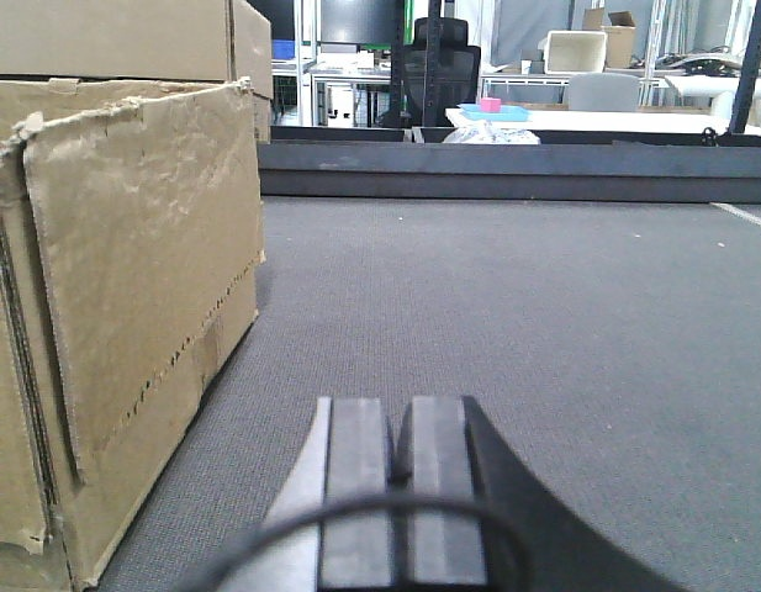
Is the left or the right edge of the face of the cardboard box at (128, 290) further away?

The right edge.

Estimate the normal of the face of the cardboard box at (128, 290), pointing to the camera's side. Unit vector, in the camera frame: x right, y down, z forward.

[1.00, 0.07, -0.04]

